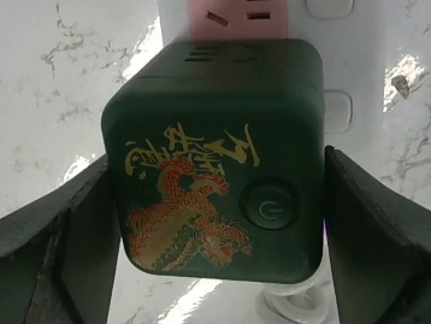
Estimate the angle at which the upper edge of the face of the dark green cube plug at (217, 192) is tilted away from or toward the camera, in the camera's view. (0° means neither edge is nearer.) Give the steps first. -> Normal (right, down, forward): x=-0.17, y=0.46, z=-0.87
Result: toward the camera by 31°
